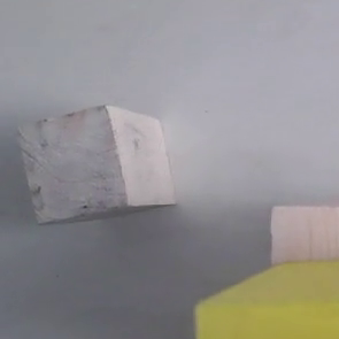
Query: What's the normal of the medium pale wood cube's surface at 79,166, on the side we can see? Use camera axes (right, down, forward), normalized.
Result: (-0.46, -0.02, -0.89)
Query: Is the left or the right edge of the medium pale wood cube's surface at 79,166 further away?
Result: the left edge
